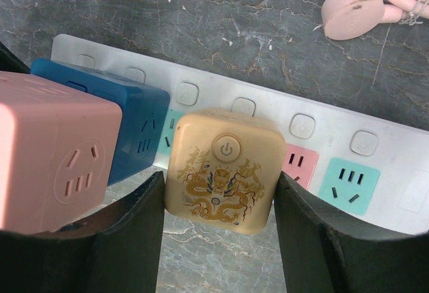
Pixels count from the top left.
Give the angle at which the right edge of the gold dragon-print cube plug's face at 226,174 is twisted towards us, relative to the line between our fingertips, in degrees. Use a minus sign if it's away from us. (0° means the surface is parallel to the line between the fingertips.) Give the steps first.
Normal (right, down, forward): (-0.09, 0.17, -0.98)
Line between the fingertips: (1.00, 0.00, -0.04)
Result: 3
